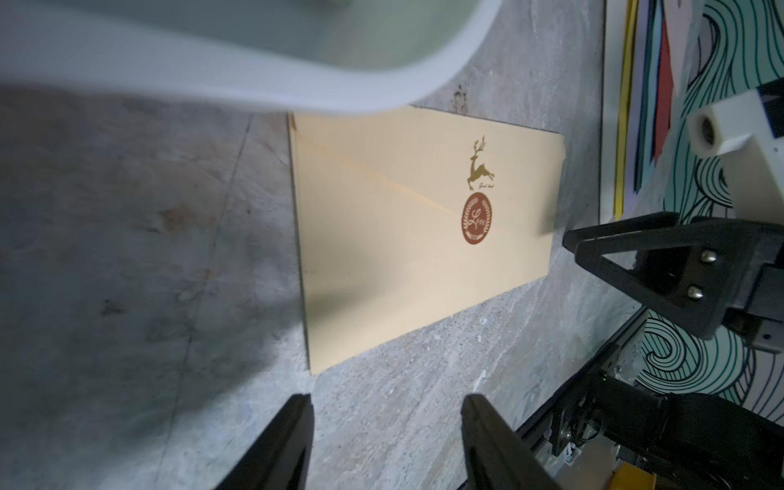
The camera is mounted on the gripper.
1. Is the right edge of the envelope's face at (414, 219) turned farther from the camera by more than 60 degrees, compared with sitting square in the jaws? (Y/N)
N
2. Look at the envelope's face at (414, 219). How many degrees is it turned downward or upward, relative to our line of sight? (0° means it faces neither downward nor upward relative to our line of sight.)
Down by 8 degrees
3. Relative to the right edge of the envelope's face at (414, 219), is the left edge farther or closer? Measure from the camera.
Closer
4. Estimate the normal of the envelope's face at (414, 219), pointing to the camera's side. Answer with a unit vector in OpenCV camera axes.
[0.59, 0.18, -0.78]
